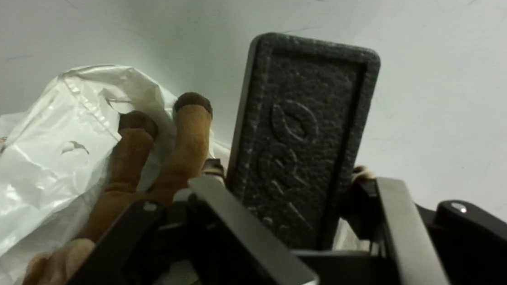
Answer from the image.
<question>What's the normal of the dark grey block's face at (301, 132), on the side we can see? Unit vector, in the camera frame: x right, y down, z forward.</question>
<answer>(0.16, 0.21, -0.96)</answer>
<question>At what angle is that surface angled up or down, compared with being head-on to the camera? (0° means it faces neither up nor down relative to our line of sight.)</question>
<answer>Down by 11 degrees.</answer>
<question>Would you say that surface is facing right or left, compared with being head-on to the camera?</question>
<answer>Right.</answer>
